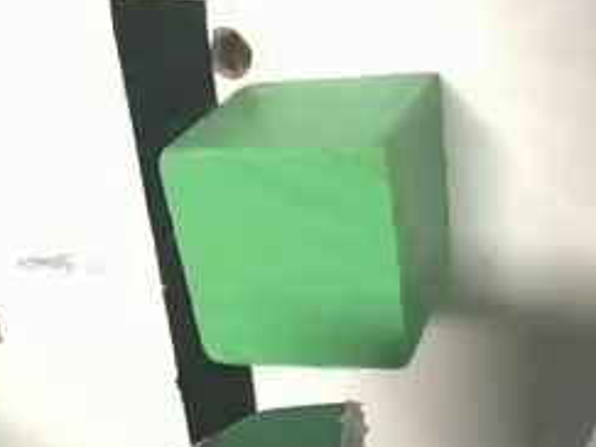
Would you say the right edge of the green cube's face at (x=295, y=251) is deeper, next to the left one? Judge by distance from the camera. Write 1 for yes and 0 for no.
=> 0
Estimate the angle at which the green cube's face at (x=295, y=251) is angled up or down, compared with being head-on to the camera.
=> 24 degrees down
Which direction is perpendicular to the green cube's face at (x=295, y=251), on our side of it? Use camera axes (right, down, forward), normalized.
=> x=-0.29, y=0.37, z=-0.88
